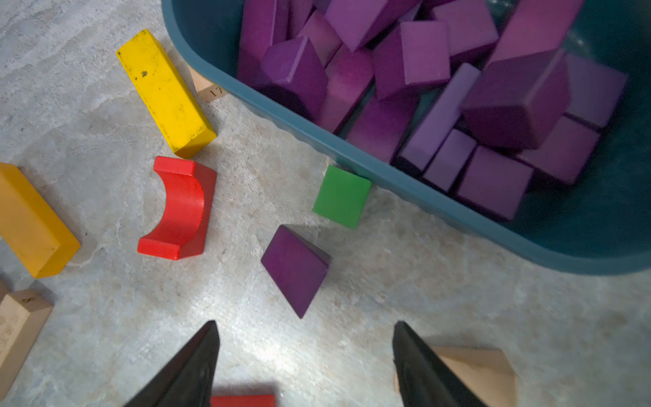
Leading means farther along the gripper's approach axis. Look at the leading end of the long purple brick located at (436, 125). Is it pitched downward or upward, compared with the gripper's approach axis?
Up
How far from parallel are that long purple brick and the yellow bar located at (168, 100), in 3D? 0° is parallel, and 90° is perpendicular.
66 degrees
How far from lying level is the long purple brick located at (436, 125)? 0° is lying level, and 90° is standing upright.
3 degrees
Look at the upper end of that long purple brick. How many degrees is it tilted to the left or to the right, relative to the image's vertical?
31 degrees right
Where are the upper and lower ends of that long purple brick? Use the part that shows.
(472, 65) and (407, 174)
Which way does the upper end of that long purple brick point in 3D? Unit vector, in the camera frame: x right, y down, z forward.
x=0.54, y=-0.84, z=0.02
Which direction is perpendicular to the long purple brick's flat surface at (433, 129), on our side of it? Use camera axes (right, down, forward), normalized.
x=-0.06, y=-0.06, z=-1.00
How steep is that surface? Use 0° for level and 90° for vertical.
3 degrees
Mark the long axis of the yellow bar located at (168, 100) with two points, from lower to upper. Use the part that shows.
(198, 153) and (130, 34)
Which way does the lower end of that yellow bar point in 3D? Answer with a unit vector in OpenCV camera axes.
x=0.55, y=0.83, z=-0.05
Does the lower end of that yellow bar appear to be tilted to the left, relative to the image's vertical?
No
